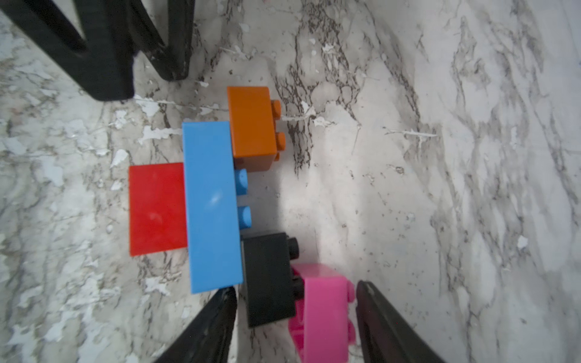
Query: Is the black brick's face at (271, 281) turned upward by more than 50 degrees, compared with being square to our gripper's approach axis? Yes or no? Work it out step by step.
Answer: Normal (right, down, forward): [0.21, -0.17, -0.96]
Fingers: [0.01, -0.45, 0.89]
Result: No.
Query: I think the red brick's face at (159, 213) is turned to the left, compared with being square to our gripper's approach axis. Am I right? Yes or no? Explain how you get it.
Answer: Normal (right, down, forward): [0.21, -0.15, -0.97]
Fingers: [0.01, -0.45, 0.89]
Result: No.
